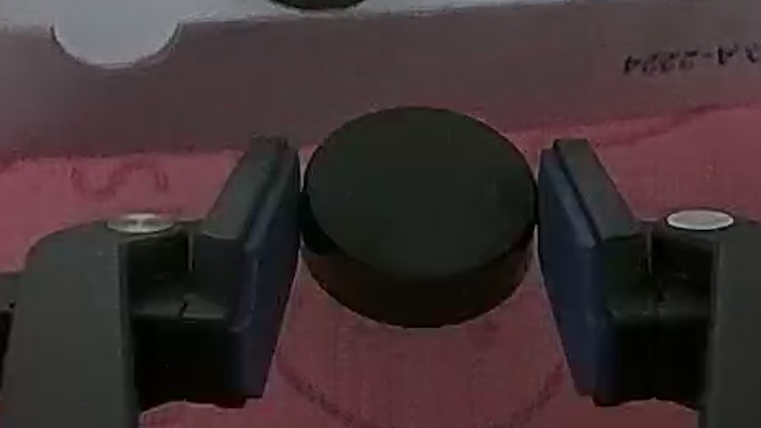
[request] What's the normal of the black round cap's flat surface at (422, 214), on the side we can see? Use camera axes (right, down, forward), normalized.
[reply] x=0.05, y=-0.58, z=-0.81
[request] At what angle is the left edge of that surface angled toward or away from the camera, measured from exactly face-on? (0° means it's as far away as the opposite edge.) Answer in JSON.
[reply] {"direction": "toward", "degrees": 5}
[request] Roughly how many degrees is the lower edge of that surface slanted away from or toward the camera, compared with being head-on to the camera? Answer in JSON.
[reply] {"direction": "toward", "degrees": 36}
